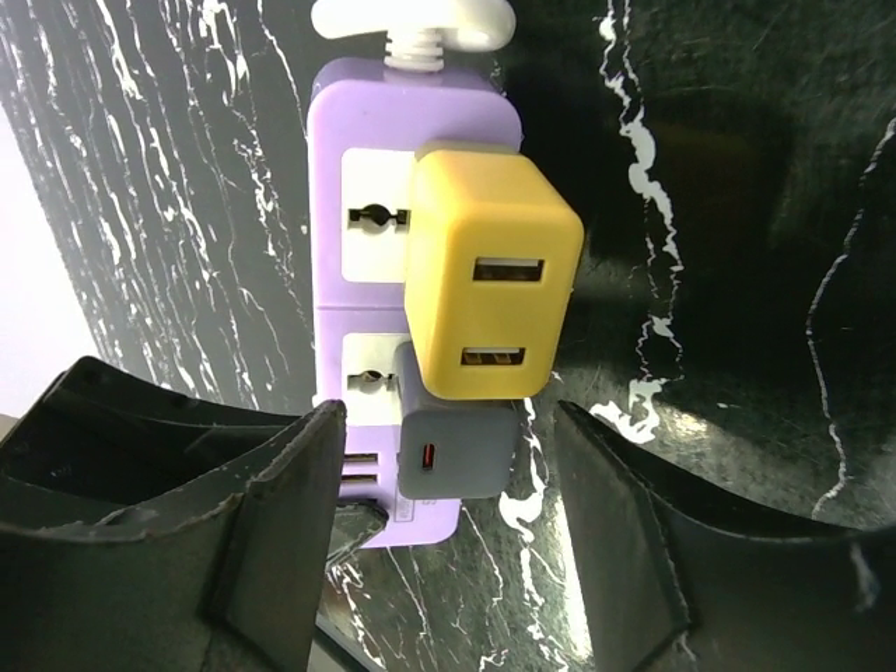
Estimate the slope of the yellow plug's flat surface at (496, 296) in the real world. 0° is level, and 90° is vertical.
48°
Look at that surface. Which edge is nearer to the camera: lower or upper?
upper
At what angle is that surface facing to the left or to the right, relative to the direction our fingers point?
5° right
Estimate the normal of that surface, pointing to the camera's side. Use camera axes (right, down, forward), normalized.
x=0.07, y=0.44, z=-0.89
